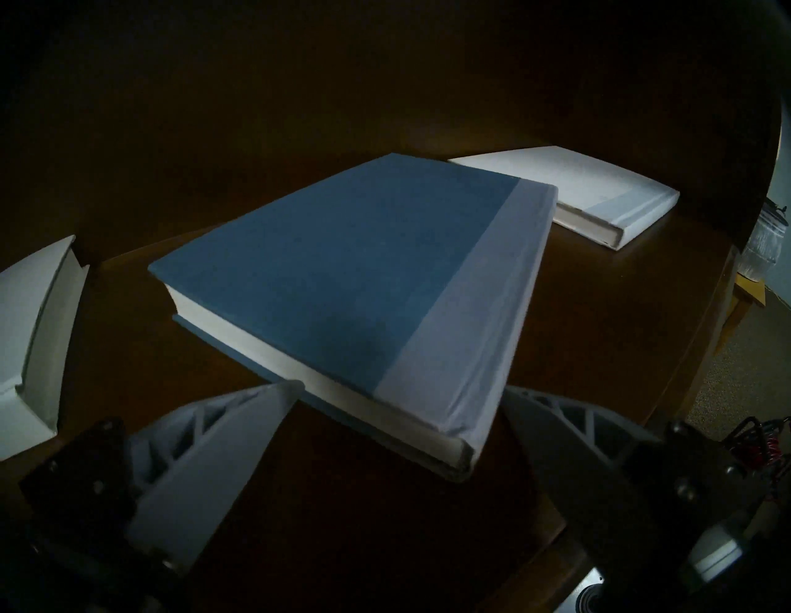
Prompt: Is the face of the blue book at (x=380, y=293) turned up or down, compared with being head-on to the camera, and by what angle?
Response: 50° up.

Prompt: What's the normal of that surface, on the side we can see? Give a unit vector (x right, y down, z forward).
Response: (0.01, -0.74, -0.67)

